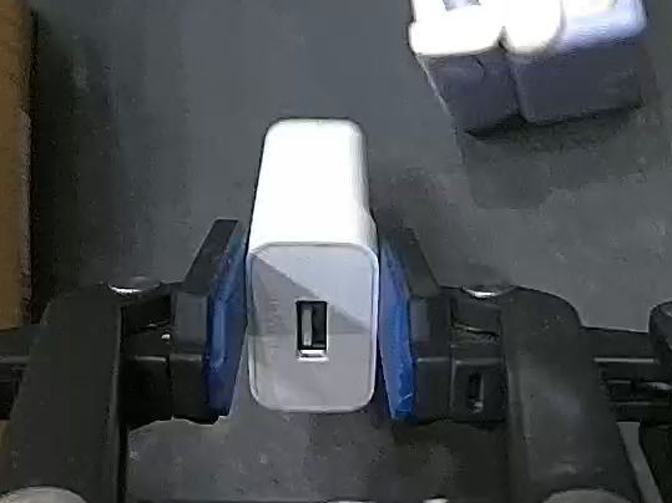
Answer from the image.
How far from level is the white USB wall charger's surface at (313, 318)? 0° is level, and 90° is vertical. 43 degrees
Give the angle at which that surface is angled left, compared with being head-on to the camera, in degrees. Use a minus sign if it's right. 1
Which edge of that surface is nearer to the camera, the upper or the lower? the upper edge
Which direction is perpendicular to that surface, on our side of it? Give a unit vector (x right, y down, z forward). (0.01, 0.42, -0.91)
